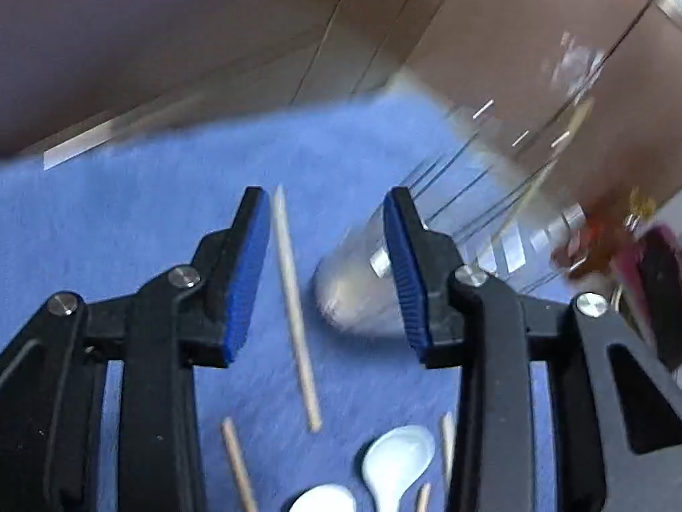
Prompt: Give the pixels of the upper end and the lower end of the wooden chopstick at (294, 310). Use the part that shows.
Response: (276, 186) and (316, 432)

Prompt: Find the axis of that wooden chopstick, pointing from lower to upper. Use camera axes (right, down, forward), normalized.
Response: x=-0.19, y=-0.92, z=0.34

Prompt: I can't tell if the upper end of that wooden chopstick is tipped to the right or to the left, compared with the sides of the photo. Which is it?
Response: Left.

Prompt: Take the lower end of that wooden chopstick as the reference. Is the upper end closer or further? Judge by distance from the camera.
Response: Further.

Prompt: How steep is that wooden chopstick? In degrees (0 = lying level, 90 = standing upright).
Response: 0°.

